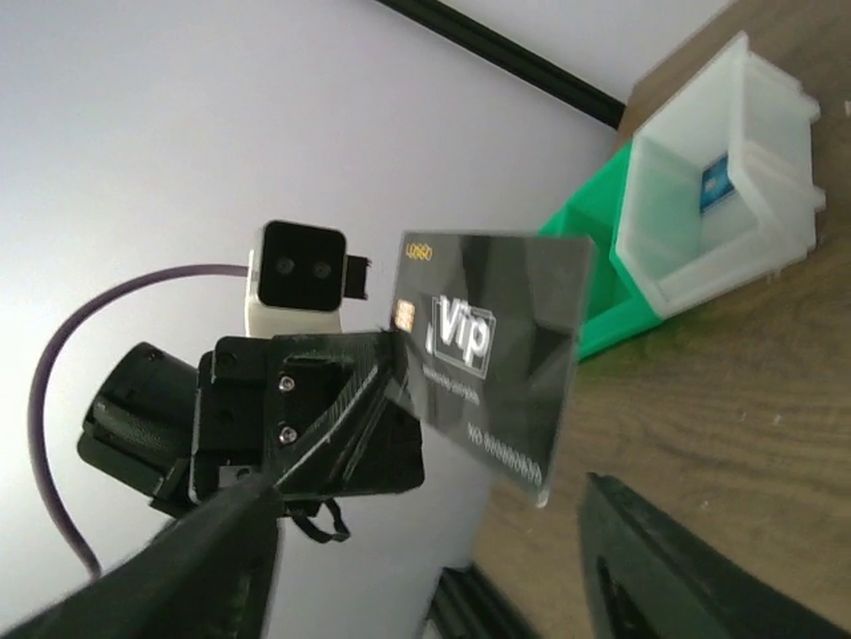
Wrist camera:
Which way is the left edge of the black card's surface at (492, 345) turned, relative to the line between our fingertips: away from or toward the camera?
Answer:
away
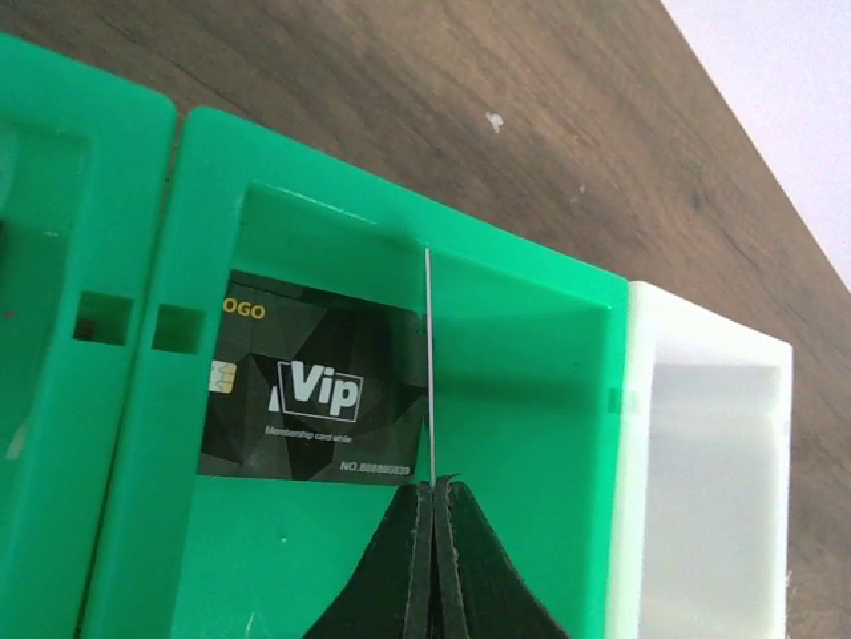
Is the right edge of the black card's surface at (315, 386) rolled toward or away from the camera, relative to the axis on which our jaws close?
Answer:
away
